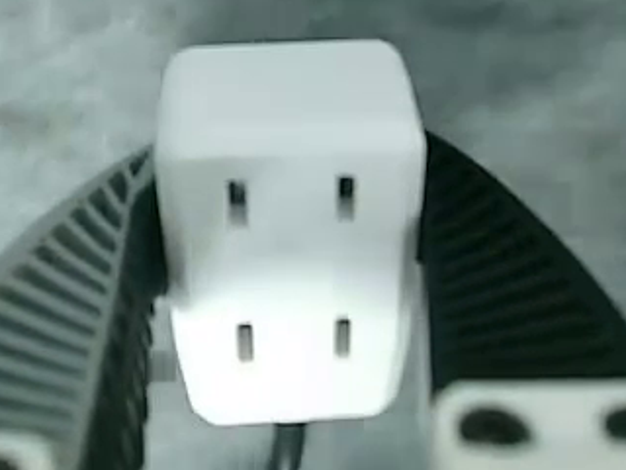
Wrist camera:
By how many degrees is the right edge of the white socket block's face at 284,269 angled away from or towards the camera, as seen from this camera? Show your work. Normal (right, down, forward): (0.05, 0.72, -0.69)
Result: 2° away
